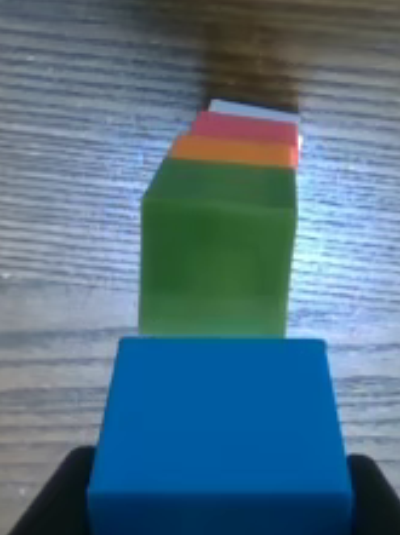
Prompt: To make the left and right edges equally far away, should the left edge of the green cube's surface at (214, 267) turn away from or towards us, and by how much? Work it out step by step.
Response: Normal (right, down, forward): (-0.11, 0.33, -0.94)
Result: Turn it towards us by 6 degrees

